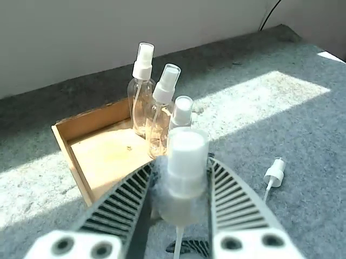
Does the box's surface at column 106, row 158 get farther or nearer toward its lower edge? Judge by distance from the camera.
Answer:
nearer
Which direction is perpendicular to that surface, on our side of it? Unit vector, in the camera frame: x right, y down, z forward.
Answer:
(0.09, -0.66, -0.75)
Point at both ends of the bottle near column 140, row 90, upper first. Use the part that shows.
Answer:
column 146, row 42 and column 135, row 135
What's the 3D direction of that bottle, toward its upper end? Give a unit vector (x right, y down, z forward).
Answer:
(0.19, -0.71, -0.67)
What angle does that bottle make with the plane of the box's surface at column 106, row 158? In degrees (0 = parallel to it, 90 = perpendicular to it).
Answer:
82°
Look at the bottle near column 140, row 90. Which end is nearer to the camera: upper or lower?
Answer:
the upper end
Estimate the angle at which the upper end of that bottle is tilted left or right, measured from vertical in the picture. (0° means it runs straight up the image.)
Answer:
right by 7°
